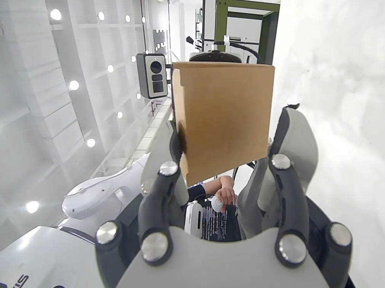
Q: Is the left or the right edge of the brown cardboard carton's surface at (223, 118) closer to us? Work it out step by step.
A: Normal (right, down, forward): (0.25, 0.38, -0.89)
Result: The left edge.
